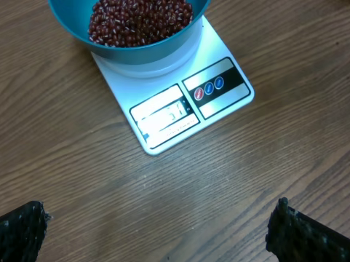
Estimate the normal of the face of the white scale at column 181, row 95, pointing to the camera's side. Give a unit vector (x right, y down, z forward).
x=0.07, y=-0.15, z=-0.99

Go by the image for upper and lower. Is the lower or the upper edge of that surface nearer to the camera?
The lower edge.

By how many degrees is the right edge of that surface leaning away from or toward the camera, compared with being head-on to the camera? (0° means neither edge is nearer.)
Away from the camera by 6°.

